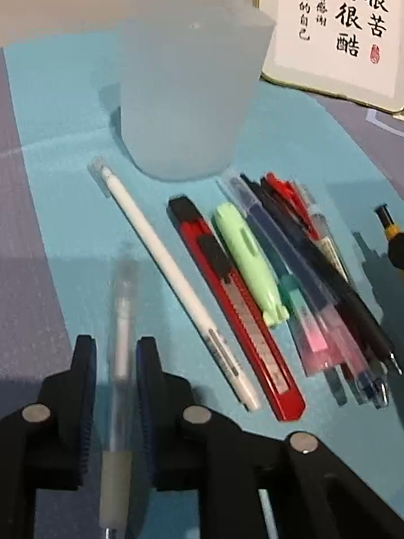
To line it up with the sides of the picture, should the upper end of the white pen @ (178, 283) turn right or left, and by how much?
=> turn it right by 33°
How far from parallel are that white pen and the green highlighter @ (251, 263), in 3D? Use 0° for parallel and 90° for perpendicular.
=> 10°
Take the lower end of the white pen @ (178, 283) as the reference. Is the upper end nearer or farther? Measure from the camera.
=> farther
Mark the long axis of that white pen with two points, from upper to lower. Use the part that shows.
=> (95, 158) and (256, 410)
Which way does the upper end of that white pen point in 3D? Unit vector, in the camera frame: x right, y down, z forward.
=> (-0.54, -0.78, 0.32)
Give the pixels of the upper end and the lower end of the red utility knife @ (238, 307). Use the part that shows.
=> (173, 197) and (296, 420)
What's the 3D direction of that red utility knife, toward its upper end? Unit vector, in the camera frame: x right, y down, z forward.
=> (-0.47, -0.82, 0.33)
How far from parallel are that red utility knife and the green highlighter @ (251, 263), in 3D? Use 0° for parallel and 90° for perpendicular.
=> 6°
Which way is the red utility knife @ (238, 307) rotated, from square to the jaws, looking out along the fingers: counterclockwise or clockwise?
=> counterclockwise
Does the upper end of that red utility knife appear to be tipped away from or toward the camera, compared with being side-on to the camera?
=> away
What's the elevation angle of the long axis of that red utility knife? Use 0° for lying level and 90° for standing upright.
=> 3°
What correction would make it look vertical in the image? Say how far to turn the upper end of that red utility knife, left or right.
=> turn it right by 29°
